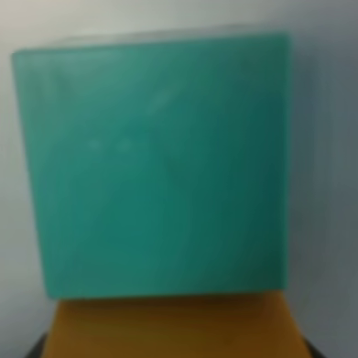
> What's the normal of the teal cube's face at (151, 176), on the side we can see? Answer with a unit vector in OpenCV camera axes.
[0.07, 0.23, -0.97]
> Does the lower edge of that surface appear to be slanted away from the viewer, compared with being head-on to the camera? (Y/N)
Y
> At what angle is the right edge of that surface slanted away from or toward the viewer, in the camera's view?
away by 1°
